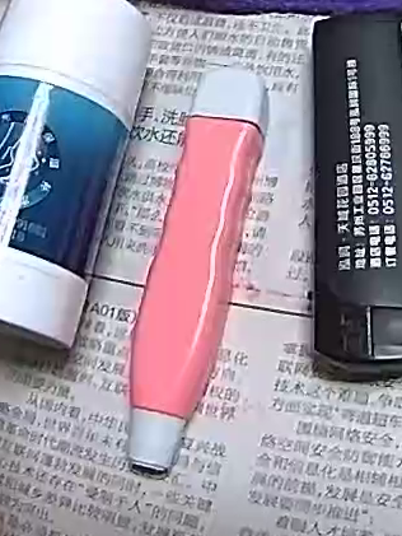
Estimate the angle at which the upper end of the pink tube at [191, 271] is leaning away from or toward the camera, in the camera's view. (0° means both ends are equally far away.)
12° away from the camera.
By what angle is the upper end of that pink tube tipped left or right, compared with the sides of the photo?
13° right.
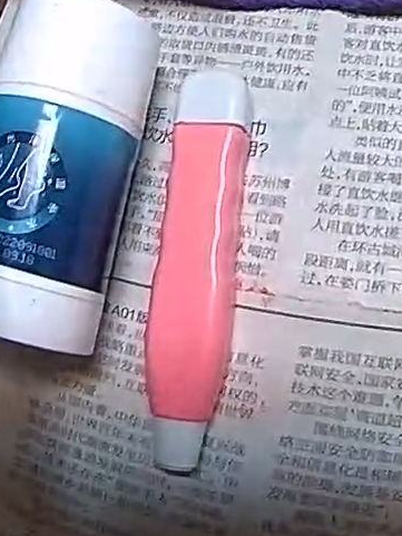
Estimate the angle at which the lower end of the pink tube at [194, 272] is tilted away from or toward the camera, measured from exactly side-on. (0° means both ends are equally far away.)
5° toward the camera.
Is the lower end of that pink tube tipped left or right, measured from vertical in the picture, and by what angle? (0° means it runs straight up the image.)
6° left.
